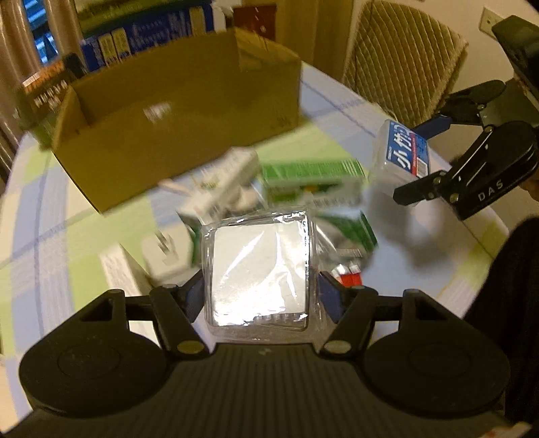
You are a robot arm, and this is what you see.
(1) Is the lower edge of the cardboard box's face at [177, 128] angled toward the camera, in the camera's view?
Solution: no
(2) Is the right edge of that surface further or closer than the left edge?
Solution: further
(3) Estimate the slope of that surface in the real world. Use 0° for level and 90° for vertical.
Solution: 88°
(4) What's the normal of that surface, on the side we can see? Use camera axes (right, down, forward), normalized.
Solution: x=0.56, y=0.71, z=-0.43
